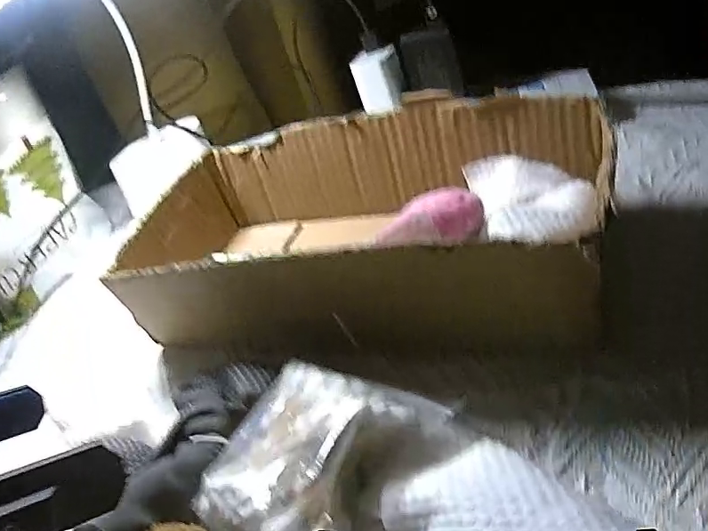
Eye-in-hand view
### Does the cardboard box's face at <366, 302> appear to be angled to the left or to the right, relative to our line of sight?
To the left.

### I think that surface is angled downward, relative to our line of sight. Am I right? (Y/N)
Y

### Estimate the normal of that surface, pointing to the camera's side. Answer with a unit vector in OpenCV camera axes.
x=-0.30, y=0.74, z=-0.60

